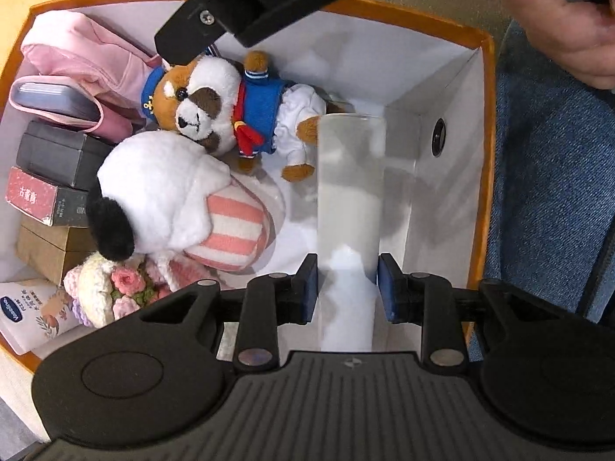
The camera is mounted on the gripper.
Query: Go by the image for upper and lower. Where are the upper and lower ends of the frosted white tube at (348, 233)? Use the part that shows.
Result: (352, 113) and (346, 352)
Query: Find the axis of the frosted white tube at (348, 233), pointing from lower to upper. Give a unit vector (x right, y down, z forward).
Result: (0.01, -0.99, -0.17)
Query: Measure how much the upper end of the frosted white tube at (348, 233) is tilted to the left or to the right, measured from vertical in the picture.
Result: right by 2 deg
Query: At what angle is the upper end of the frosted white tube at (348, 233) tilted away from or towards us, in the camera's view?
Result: towards by 11 deg
